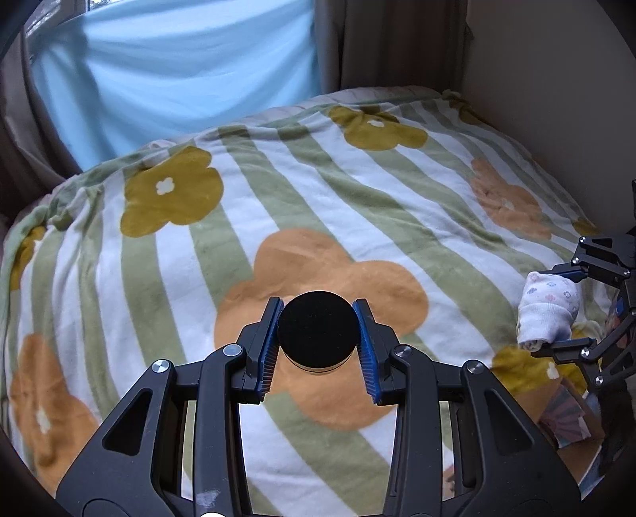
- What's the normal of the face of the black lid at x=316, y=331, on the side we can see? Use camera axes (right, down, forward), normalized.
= x=0.00, y=-0.49, z=-0.87
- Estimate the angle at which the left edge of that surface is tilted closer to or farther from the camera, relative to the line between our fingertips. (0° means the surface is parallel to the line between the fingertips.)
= 0 degrees
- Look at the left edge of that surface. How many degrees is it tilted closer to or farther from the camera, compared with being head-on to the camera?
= 0 degrees
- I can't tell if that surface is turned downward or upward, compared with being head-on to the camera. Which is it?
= Up
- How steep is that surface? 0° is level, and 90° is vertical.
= 4 degrees
